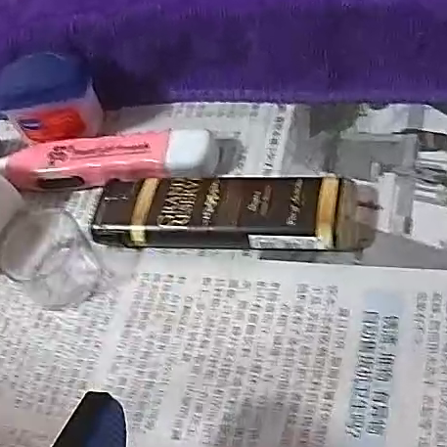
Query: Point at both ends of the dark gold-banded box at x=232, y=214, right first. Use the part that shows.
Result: x=375, y=216 and x=89, y=215
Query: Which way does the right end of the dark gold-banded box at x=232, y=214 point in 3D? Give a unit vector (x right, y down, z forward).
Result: (0.95, 0.01, -0.32)
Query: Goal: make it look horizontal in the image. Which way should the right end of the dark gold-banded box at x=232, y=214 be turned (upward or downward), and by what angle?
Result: 0 degrees.
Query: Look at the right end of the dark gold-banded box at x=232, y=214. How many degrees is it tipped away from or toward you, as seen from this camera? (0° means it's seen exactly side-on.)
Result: 19 degrees toward.
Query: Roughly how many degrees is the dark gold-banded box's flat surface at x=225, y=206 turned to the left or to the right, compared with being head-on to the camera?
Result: 19 degrees left.
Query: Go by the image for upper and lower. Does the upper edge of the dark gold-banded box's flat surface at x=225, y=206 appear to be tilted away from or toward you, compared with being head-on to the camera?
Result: Away.
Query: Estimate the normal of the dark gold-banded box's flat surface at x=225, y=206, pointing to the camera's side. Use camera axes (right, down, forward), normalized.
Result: (-0.28, -0.50, -0.82)
